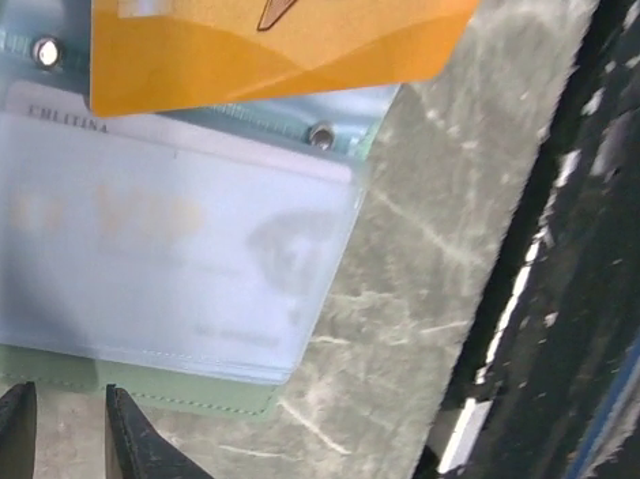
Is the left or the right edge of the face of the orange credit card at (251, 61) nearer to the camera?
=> Left.
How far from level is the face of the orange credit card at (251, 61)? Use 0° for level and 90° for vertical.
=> 18°.
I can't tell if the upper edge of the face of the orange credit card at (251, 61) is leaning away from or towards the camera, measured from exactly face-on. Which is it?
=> Towards.
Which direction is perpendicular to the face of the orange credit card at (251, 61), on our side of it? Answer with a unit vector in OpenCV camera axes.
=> (0.46, 0.54, -0.71)
